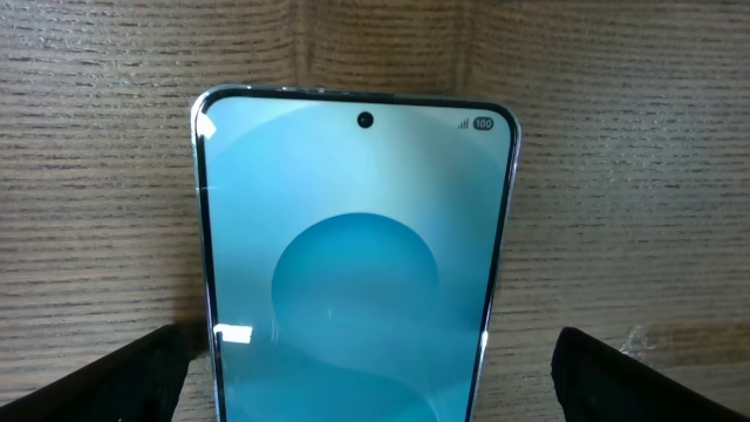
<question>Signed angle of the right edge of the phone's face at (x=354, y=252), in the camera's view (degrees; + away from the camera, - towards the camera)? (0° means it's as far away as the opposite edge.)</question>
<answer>5</answer>
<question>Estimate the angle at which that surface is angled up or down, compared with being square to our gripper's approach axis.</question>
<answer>9 deg up</answer>
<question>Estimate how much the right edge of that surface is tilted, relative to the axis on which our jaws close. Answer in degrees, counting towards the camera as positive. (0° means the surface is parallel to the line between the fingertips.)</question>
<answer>-8</answer>
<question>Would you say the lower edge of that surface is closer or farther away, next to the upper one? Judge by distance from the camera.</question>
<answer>Farther away</answer>
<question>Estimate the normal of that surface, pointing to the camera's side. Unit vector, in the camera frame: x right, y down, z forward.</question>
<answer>[0.13, 0.29, -0.95]</answer>
